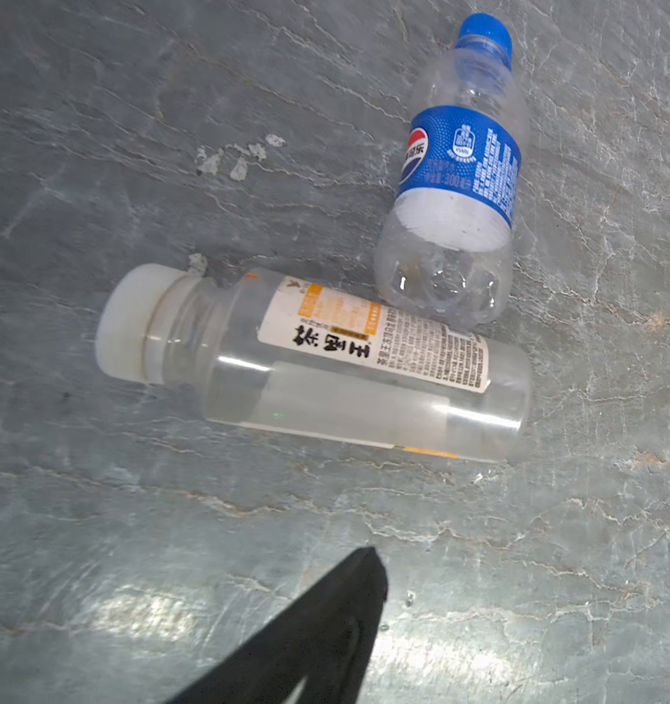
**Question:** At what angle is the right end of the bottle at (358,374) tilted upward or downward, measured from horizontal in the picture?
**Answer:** 13° down

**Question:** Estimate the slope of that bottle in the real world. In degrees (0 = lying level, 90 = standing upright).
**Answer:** 2°

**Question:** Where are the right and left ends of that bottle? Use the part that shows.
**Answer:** (526,413) and (101,315)

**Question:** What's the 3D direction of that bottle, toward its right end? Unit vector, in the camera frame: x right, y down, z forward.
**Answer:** [0.96, 0.26, -0.04]

